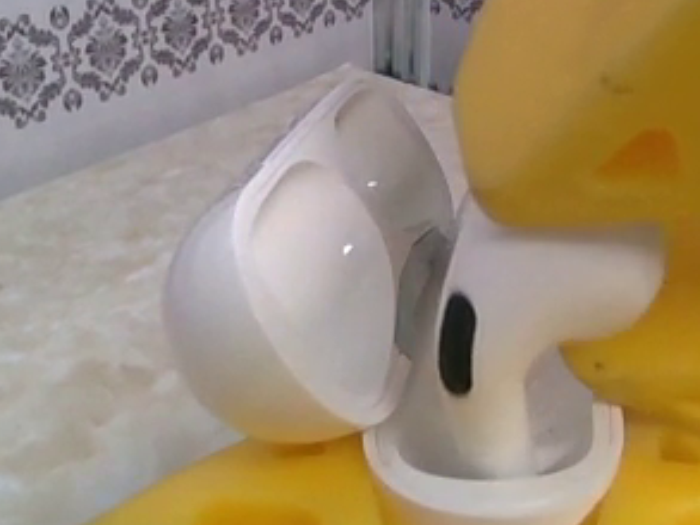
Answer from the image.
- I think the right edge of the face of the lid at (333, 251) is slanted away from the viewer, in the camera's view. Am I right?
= yep
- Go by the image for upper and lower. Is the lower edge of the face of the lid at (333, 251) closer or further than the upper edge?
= closer
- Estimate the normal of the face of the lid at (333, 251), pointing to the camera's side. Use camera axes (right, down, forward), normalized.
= [0.79, -0.43, -0.43]
